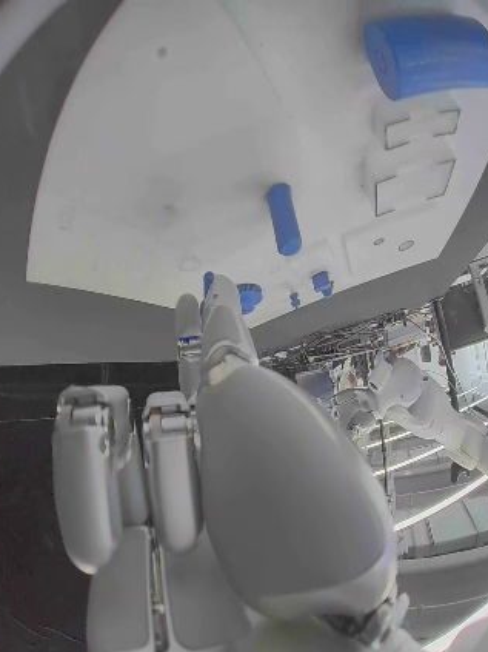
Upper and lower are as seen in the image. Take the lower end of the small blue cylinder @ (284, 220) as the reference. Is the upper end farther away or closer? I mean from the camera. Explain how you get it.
Ends: upper (275, 184); lower (292, 255)
Axis, lower to upper (right, down, forward): (-0.15, -0.93, 0.33)
Result: Farther away
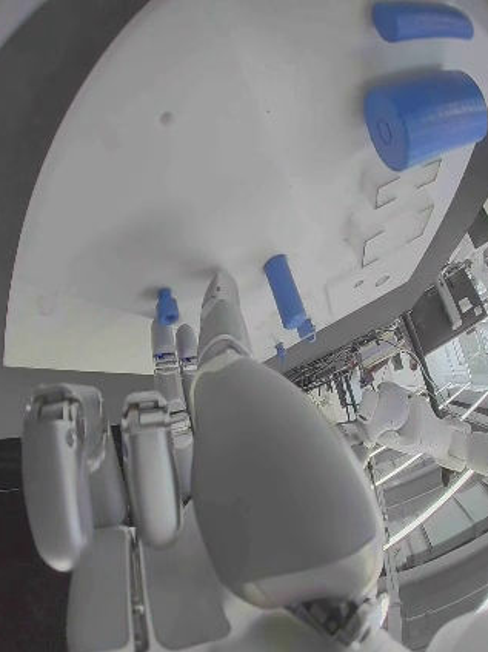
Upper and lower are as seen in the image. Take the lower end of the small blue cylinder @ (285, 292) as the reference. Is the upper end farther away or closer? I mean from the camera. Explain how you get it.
Ends: upper (272, 257); lower (297, 327)
Axis, lower to upper (right, down, forward): (-0.27, -0.84, 0.47)
Result: Farther away
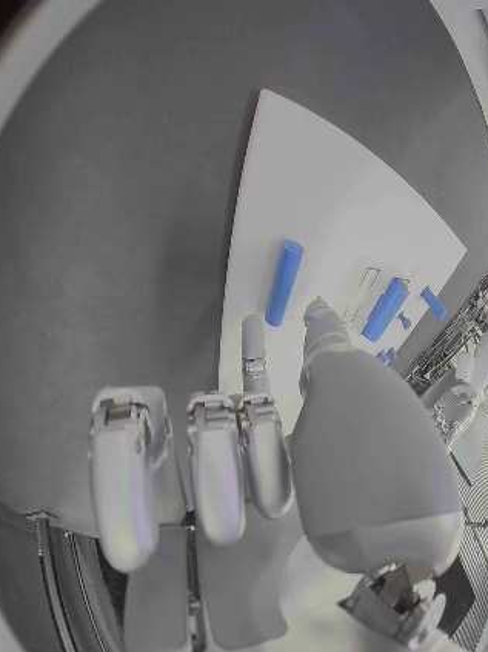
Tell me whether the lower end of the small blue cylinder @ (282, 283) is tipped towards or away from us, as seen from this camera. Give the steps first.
Ends: lower (271, 325); upper (294, 241)
Axis, upper to lower (right, down, forward): (-0.13, 0.74, 0.66)
Result: Away from us
